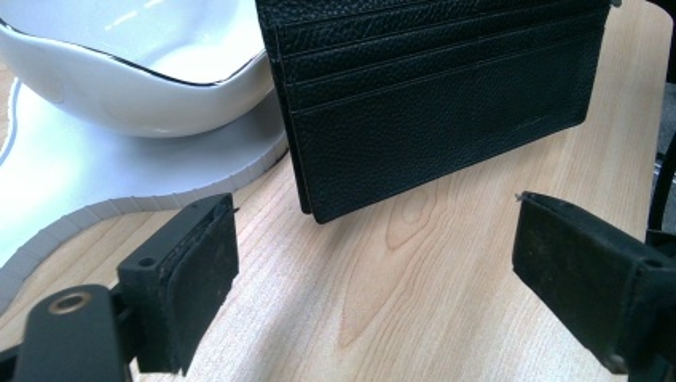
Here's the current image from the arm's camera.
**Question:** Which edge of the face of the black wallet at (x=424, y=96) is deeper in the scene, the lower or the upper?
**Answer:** lower

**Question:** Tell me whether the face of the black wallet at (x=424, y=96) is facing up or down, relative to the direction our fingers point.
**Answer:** down

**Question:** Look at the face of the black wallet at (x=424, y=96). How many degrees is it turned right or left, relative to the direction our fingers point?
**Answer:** right by 24°

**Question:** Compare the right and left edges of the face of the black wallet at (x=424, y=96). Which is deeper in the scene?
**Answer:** right

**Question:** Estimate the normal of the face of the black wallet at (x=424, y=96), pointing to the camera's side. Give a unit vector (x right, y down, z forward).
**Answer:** x=0.40, y=0.44, z=-0.81

